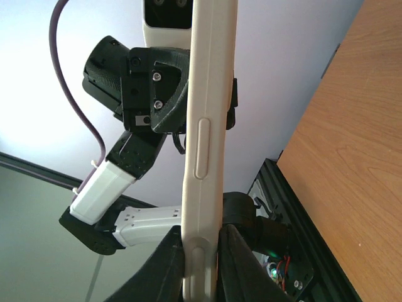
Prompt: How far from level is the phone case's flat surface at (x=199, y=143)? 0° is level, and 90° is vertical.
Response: 89°

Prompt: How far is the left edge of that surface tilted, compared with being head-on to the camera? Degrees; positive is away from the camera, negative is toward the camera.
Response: -1

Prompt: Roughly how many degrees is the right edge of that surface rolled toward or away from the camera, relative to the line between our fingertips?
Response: Away from the camera by 3°

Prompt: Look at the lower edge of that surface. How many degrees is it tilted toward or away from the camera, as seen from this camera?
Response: Away from the camera by 4°

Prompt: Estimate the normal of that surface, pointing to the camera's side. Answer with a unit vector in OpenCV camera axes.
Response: [0.03, 0.10, -0.99]

